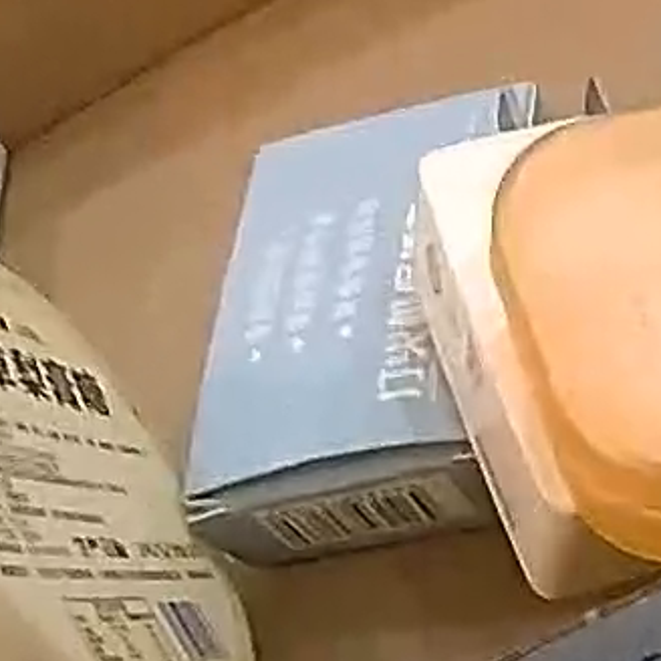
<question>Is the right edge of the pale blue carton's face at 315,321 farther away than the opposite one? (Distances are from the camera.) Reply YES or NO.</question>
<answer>NO</answer>
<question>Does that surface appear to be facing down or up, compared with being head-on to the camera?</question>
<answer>up</answer>
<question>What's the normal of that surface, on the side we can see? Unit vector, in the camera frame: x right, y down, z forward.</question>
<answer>[-0.46, -0.60, -0.66]</answer>
